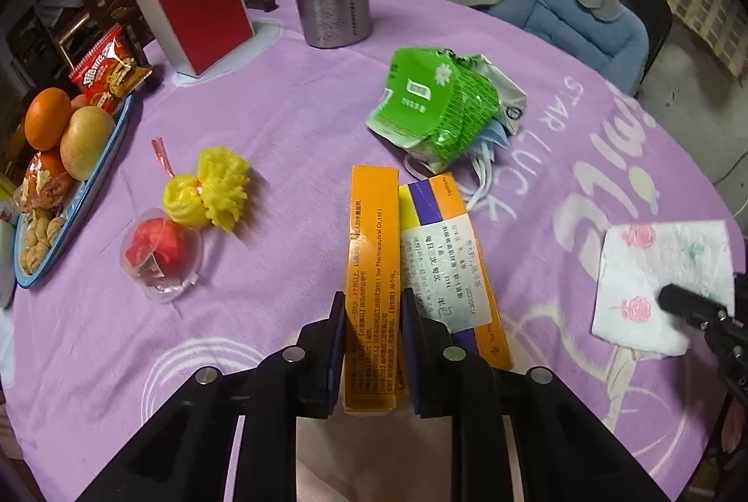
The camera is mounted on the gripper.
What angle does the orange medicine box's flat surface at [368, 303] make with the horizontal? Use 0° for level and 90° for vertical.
11°
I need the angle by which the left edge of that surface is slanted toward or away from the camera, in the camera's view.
0°
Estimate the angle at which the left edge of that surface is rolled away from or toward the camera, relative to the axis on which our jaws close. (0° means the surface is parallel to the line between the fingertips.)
0°
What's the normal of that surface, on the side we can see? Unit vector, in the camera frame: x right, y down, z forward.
x=0.01, y=-0.19, z=-0.98
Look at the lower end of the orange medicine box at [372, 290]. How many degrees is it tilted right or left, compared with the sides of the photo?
left by 1°
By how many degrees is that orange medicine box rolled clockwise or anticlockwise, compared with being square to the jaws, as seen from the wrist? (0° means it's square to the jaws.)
0°
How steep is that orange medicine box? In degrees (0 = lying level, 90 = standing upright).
10°
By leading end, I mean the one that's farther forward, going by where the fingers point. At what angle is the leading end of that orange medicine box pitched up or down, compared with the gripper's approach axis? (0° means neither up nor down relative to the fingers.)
up by 59°
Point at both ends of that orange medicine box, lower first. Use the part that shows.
[371, 413] and [374, 166]
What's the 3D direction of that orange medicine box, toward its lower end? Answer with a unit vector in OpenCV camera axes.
x=-0.01, y=0.98, z=-0.19
